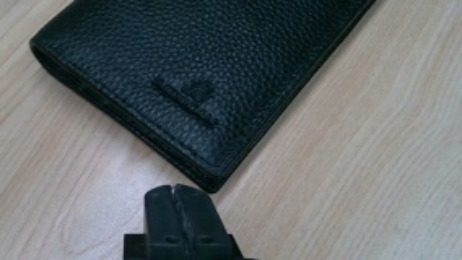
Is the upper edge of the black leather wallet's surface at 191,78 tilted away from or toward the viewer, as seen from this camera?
away from the viewer
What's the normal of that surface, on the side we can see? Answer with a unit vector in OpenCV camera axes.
x=0.21, y=-0.47, z=-0.86
